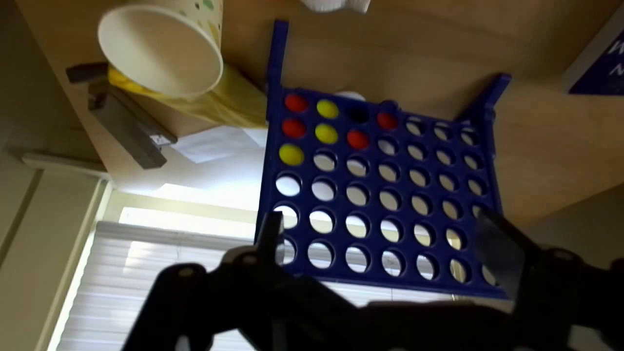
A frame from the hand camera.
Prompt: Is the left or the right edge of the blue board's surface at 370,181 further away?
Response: The right edge

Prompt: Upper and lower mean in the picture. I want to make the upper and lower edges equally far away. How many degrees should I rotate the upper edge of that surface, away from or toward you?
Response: Turn it toward me by 26°

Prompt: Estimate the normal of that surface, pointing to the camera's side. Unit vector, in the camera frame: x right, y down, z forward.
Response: (0.24, -0.42, -0.88)

